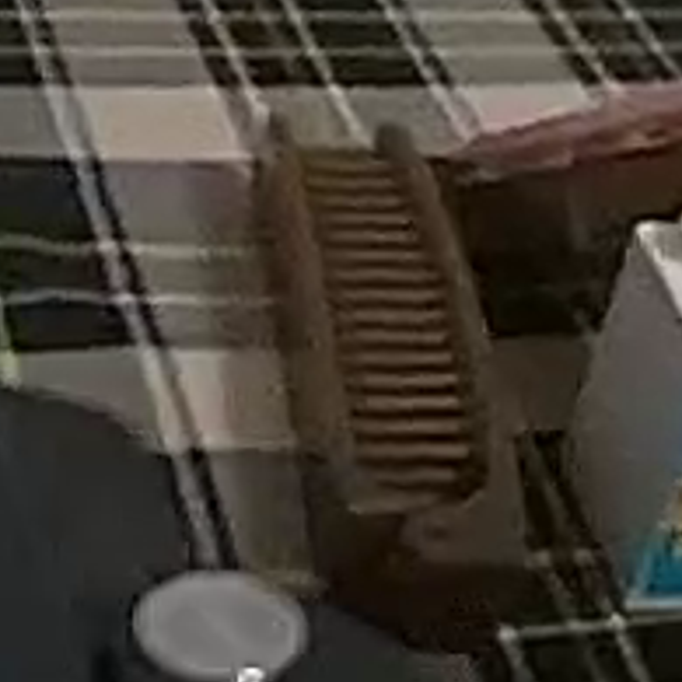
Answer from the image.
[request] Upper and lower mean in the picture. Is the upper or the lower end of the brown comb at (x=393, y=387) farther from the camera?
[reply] Upper.
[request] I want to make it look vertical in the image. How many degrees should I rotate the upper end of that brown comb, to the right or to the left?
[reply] Turn it 10 deg right.
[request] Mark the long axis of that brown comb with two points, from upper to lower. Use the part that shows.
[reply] (x=341, y=123) and (x=437, y=650)
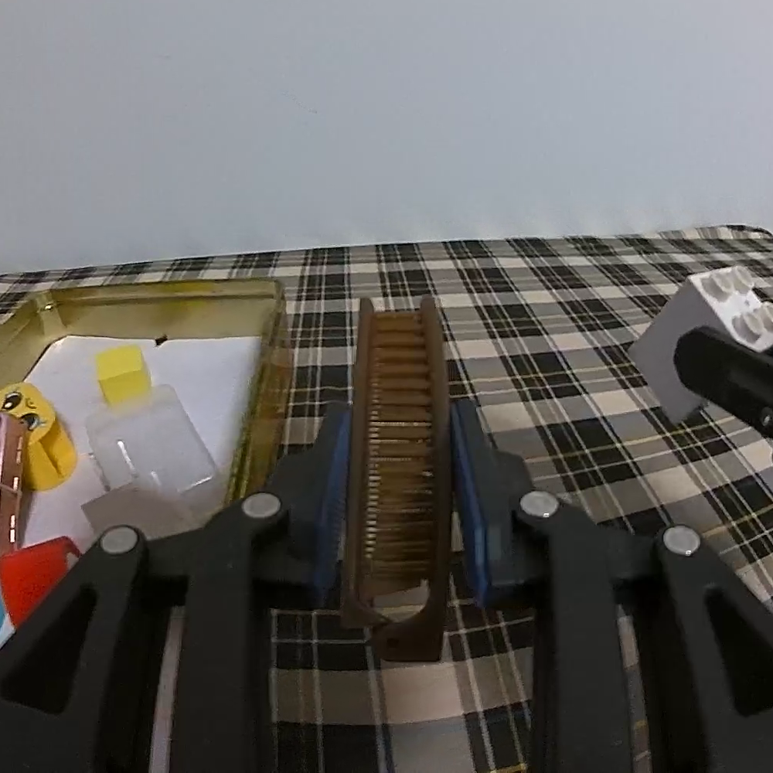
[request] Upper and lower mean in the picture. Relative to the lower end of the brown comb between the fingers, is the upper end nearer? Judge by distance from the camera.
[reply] No.
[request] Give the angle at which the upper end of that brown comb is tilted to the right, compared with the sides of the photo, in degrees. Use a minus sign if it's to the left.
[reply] 2
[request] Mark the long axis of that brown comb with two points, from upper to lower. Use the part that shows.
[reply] (x=401, y=297) and (x=388, y=662)
